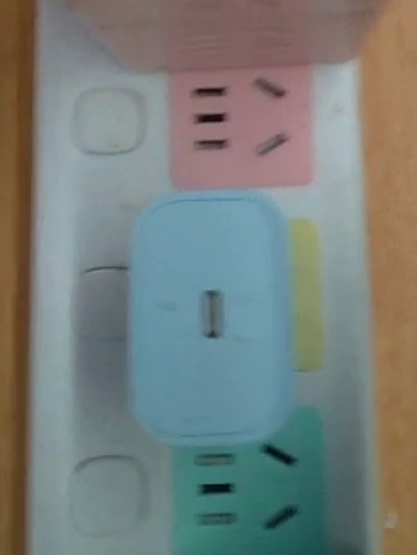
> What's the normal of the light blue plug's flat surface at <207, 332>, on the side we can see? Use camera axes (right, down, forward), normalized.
[-0.08, 0.09, -0.99]
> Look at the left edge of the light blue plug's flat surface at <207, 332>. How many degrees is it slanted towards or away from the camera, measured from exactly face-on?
5° away
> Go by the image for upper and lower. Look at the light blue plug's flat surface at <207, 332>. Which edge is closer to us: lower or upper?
upper
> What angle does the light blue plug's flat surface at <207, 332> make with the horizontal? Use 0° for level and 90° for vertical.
1°
